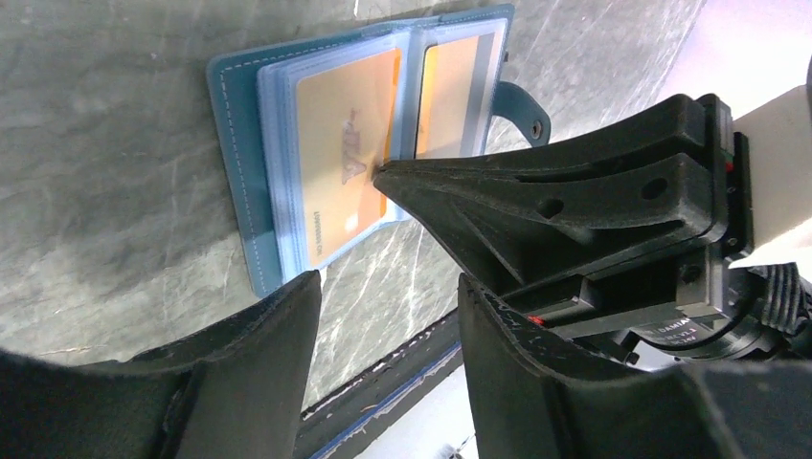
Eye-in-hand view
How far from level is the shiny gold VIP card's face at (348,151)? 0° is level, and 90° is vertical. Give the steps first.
Normal (right, down, forward): [0.74, 0.47, -0.48]
Up: [0.72, 0.47, -0.50]
Result: 2°
